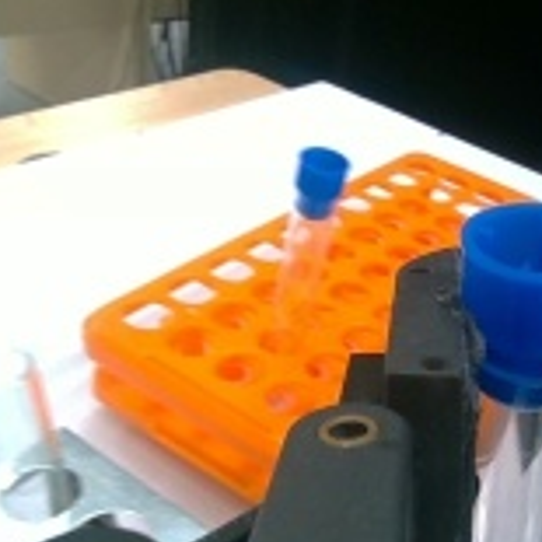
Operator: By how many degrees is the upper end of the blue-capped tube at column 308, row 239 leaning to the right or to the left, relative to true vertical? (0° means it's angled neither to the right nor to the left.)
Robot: 5 degrees to the right
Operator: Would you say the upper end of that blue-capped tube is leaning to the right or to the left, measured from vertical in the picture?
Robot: To the right
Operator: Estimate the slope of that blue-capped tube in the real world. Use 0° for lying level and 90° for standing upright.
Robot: 81 degrees
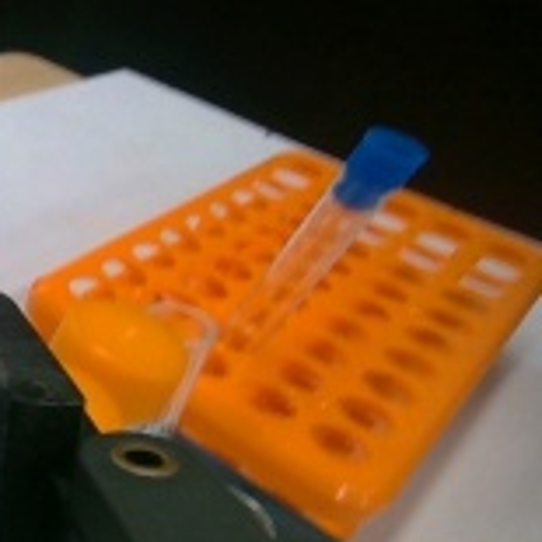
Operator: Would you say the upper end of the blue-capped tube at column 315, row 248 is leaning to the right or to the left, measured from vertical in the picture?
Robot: To the right
